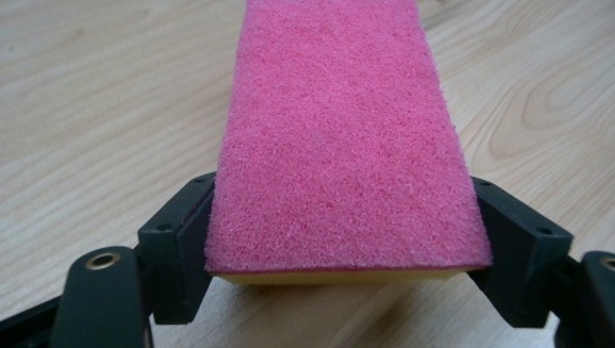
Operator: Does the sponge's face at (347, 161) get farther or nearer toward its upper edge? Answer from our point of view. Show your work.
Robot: Normal (right, down, forward): x=-0.03, y=-0.48, z=-0.88
Result: farther
